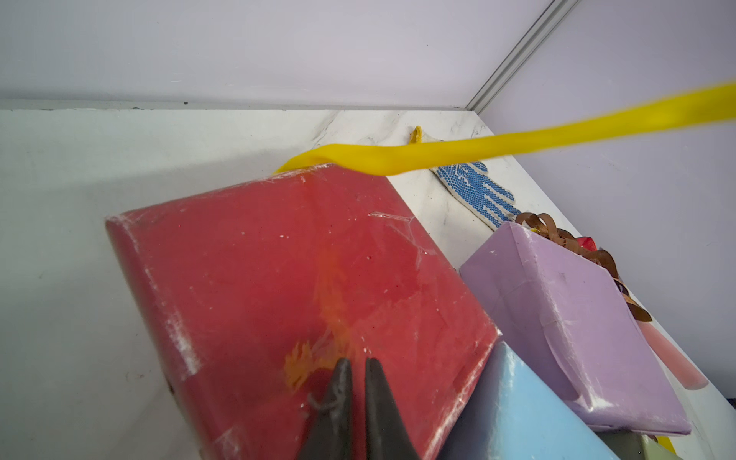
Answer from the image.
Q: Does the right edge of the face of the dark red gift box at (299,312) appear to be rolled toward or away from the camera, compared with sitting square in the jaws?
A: Away from the camera
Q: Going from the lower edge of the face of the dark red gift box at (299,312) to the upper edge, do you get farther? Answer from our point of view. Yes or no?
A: Yes
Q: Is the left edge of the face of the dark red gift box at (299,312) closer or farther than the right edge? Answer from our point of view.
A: Closer
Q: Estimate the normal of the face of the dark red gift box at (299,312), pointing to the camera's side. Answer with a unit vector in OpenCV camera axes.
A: [0.46, -0.54, -0.70]
